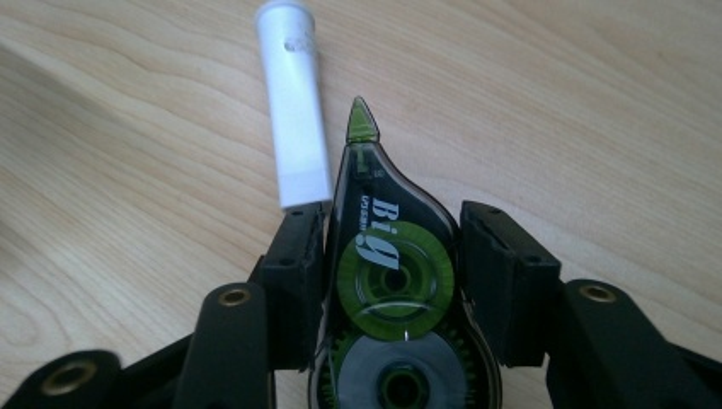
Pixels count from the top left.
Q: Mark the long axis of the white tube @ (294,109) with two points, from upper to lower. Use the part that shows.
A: (279,0) and (307,205)
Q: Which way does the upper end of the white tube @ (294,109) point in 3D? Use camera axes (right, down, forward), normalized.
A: (-0.17, -0.94, 0.29)
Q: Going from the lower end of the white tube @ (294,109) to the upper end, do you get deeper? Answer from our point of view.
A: Yes
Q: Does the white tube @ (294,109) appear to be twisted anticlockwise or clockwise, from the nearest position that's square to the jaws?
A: Anticlockwise
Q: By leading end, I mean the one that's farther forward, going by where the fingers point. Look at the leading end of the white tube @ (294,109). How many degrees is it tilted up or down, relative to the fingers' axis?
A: 55 degrees up
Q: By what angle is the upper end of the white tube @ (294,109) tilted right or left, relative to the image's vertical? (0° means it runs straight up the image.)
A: 8 degrees left
